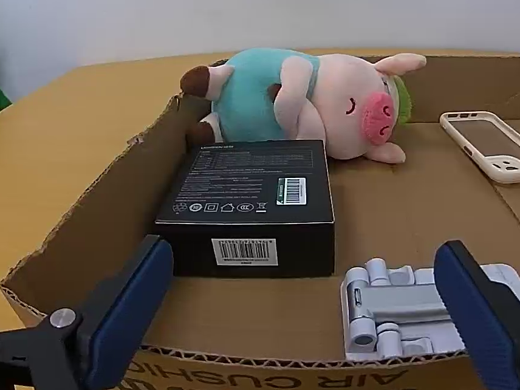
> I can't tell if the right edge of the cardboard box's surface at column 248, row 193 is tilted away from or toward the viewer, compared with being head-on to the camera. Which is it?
Toward the viewer
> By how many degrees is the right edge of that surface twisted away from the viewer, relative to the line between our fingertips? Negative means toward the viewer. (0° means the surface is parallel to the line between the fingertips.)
-2
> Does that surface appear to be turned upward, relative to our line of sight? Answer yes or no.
Yes
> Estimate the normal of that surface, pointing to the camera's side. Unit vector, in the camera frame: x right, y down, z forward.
x=-0.08, y=-0.82, z=-0.57
